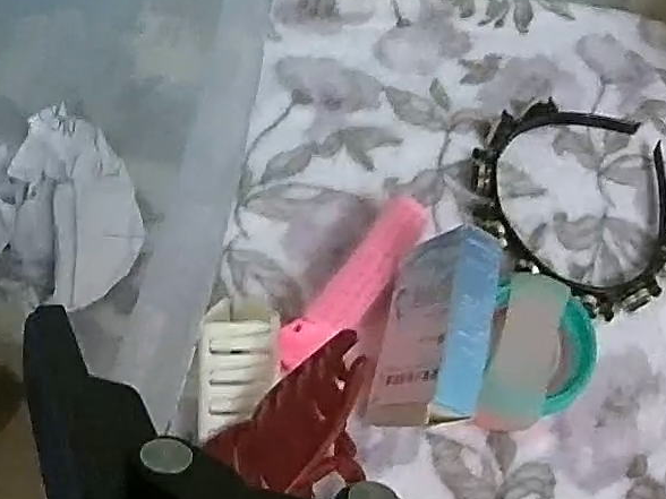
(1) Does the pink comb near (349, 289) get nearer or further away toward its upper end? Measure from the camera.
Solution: Further away.
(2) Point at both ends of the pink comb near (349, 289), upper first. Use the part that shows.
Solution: (421, 204) and (272, 370)
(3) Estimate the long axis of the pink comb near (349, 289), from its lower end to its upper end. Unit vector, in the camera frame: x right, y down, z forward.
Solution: [0.61, -0.63, 0.48]
